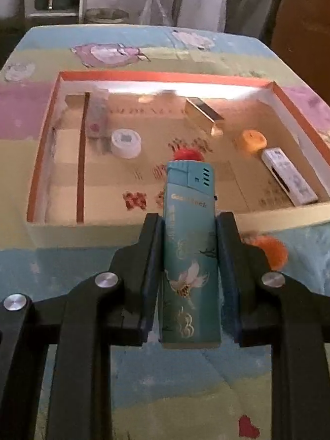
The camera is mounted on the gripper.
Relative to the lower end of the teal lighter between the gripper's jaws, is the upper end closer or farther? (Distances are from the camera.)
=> farther
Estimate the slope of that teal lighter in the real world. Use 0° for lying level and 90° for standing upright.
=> 14°
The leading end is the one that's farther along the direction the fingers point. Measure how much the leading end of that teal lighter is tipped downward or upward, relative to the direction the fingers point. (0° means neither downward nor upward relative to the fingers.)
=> 38° upward
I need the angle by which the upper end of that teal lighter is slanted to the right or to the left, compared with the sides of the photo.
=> 2° to the right
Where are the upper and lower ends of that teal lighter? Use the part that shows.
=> (192, 160) and (187, 348)
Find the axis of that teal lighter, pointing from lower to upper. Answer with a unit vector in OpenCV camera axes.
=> x=0.07, y=-0.93, z=0.37
